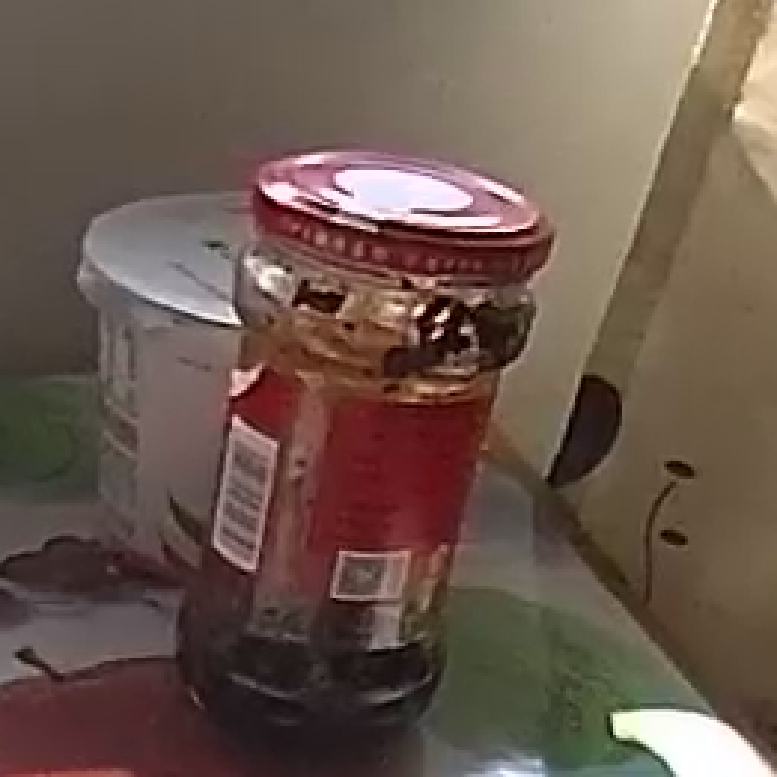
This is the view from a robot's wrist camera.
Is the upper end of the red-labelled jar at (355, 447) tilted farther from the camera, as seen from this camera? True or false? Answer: False
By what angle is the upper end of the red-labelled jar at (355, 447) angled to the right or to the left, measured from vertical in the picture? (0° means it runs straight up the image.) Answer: Right by 11 degrees
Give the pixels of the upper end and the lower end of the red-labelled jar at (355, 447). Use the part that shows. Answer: (415, 156) and (302, 741)
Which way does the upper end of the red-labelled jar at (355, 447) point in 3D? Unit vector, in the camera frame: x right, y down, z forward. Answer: x=0.17, y=-0.92, z=-0.34
